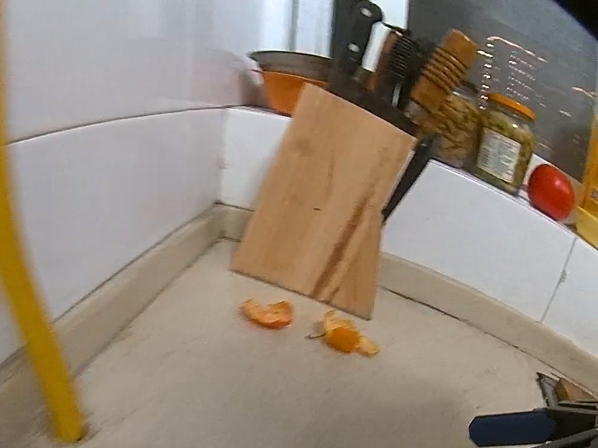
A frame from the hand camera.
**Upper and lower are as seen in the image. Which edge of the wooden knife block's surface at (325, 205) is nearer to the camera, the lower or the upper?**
the upper edge

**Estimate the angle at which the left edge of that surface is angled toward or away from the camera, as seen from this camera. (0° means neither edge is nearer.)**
6 degrees away from the camera

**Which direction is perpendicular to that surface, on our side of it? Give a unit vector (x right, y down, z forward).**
[-0.16, 0.26, -0.95]

